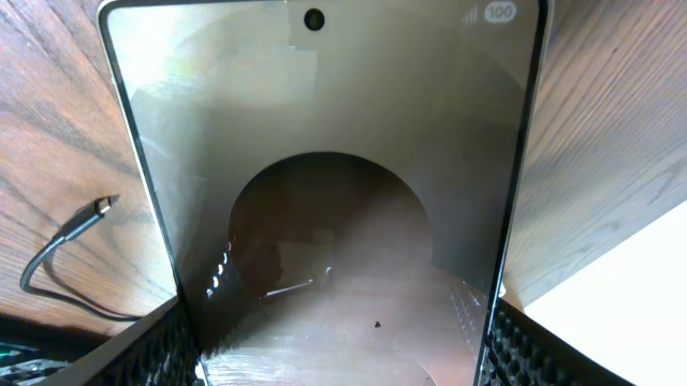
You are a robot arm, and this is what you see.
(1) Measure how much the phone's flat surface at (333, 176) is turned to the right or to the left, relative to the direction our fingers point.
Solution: Left by 2 degrees.
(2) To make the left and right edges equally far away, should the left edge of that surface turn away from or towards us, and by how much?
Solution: Turn it towards us by 4 degrees.
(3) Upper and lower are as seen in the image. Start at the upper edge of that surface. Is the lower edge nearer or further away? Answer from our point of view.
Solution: Further away.
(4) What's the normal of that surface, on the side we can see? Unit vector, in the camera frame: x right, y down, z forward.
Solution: [-0.04, 0.36, -0.93]
